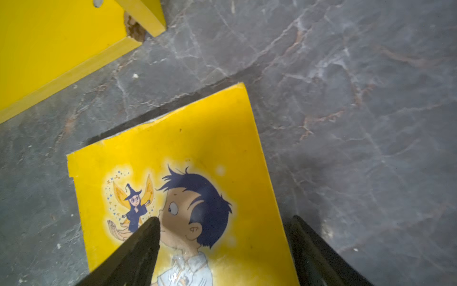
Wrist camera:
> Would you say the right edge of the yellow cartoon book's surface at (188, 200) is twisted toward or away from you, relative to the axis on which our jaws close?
Toward
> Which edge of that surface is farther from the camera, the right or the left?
Left
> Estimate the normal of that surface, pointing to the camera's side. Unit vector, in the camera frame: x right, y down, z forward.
[-0.21, 0.02, -0.98]
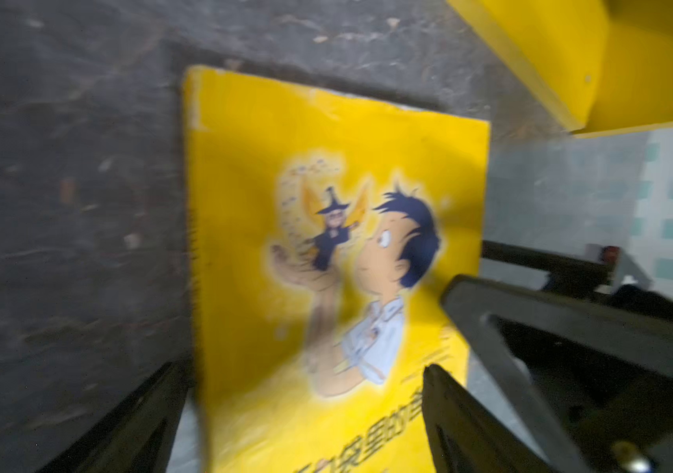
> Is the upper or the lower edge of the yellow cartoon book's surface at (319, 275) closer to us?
Upper
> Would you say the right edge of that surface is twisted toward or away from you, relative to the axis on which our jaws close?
Away
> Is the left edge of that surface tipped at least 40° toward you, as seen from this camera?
No
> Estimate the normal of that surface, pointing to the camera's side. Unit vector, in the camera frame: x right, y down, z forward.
[0.56, 0.13, -0.82]
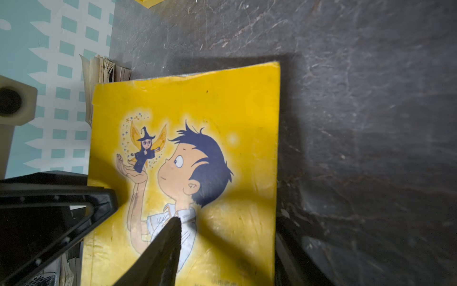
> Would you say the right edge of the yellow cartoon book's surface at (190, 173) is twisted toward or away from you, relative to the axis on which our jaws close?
Toward
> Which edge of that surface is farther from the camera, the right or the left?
Left
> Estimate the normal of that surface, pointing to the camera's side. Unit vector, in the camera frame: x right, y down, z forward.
[-0.35, -0.03, -0.94]
